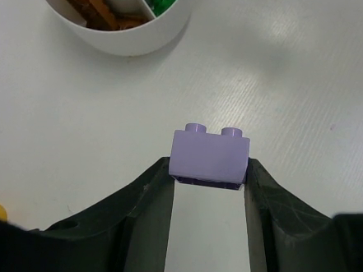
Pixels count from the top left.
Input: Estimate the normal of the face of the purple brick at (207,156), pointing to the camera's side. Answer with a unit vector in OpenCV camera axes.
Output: (-0.11, -0.12, -0.99)
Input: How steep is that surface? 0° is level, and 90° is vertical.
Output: 3 deg.
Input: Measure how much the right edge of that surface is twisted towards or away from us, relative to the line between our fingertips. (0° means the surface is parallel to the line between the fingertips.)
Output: Away from us by 1 deg.
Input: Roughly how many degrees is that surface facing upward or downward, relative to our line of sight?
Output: Upward by 3 deg.
